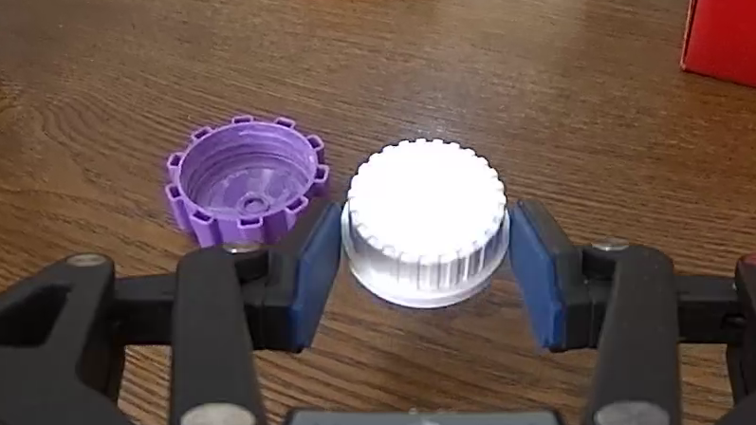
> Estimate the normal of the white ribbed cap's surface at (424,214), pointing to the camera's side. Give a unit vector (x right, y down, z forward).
(-0.05, -0.62, -0.78)
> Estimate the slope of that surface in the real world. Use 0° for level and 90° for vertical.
7 degrees
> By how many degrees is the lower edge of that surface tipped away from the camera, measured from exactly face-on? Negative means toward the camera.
-38
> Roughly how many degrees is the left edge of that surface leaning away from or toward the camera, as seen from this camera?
0 degrees
